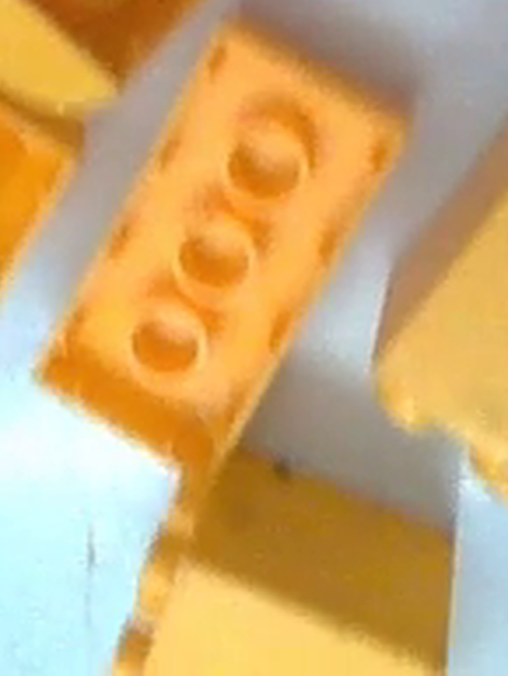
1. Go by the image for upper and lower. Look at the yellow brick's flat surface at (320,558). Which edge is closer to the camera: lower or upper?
lower
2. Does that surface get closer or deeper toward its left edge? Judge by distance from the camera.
closer
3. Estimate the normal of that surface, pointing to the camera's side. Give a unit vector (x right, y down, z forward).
(0.31, -0.81, -0.49)
